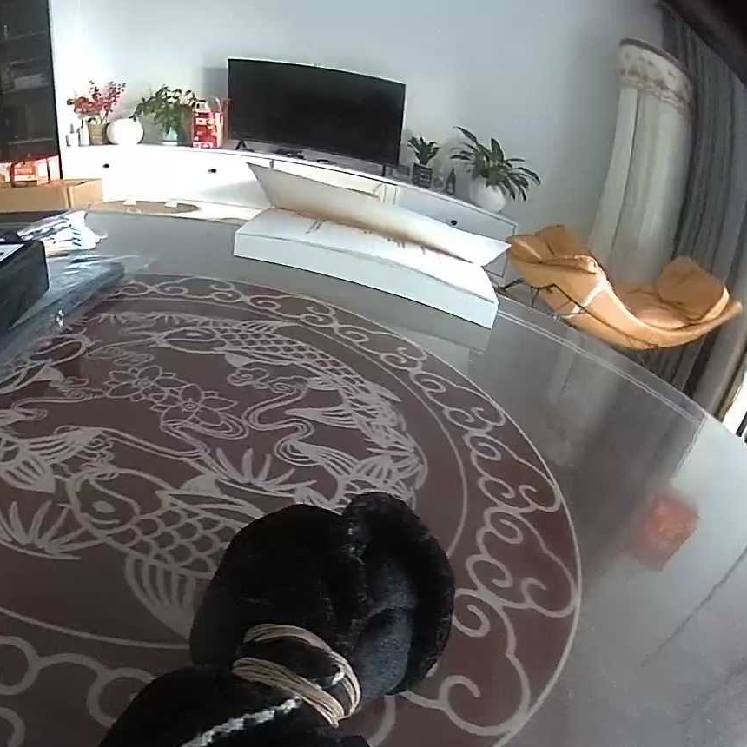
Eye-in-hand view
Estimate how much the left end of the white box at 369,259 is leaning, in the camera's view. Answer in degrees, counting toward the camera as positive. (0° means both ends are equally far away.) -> -5
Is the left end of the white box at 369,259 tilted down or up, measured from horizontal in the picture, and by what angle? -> up by 16 deg
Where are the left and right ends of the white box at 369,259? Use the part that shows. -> 236,228 and 498,305
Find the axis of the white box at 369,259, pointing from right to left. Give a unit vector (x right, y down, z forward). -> [-0.96, -0.29, 0.02]
